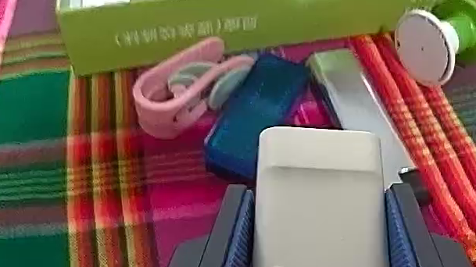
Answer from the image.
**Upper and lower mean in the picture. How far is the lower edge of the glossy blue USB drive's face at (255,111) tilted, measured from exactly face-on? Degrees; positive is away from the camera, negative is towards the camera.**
-37

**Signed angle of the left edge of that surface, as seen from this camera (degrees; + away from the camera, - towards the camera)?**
-4

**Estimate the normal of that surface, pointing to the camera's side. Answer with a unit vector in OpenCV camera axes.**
x=0.02, y=-0.57, z=-0.82

